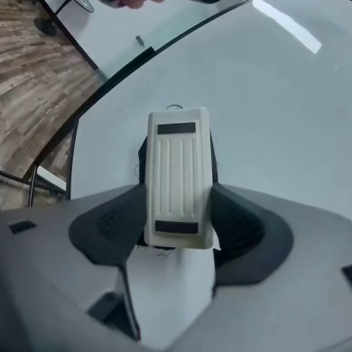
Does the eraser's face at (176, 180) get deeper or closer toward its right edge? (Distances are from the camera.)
Closer

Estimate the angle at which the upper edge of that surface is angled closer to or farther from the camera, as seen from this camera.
1° farther

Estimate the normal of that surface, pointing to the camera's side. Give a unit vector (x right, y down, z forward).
x=-0.21, y=-0.04, z=-0.98

